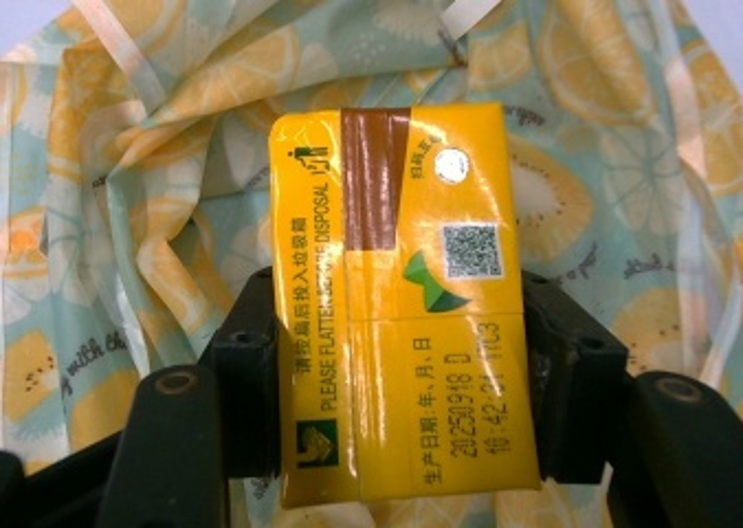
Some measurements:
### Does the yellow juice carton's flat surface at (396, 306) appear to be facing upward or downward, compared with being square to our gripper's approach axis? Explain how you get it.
Normal (right, down, forward): x=0.00, y=-0.15, z=-0.99
Fingers: x=-0.05, y=-0.31, z=0.95
Result: upward

